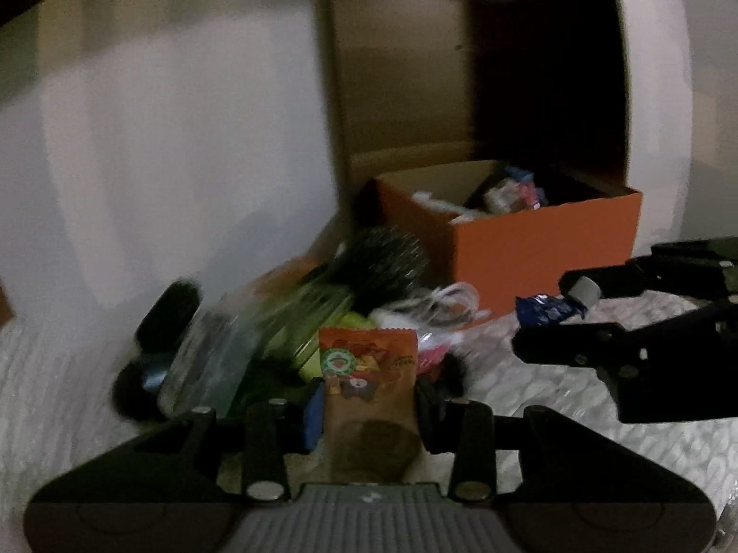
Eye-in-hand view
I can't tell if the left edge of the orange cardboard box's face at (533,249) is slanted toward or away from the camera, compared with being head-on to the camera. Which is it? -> Toward
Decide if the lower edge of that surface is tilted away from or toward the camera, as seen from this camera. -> Away
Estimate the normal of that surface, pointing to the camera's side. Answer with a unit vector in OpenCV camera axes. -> x=0.32, y=0.44, z=-0.84
